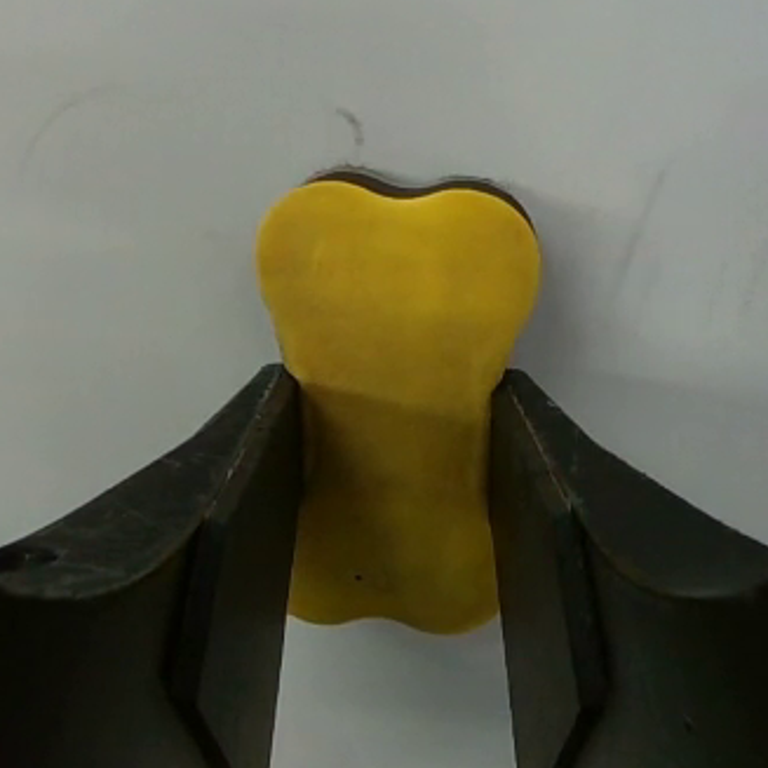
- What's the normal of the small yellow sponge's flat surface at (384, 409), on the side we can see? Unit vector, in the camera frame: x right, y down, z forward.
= x=-0.10, y=0.32, z=-0.94
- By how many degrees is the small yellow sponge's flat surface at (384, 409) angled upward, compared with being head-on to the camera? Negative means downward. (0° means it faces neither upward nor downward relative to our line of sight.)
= -20
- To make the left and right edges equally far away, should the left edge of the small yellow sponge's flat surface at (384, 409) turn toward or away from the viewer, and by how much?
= Turn it 6° toward the viewer.
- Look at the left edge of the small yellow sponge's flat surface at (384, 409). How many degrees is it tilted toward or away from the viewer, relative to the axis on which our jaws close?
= 5° away.
